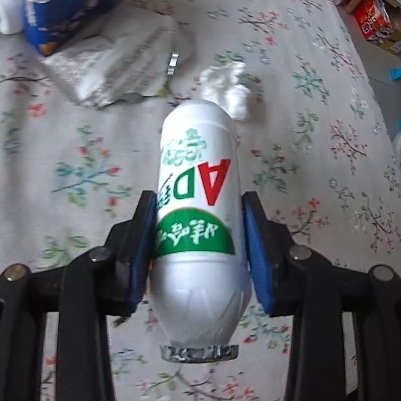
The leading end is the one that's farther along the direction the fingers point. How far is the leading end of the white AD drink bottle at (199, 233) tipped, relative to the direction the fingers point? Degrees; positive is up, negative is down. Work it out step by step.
Ends: upper (201, 100); lower (196, 362)
Axis, lower to upper (right, down, forward): [0.02, -0.94, 0.35]
Fingers: [-0.02, -0.49, 0.87]
Result: 40
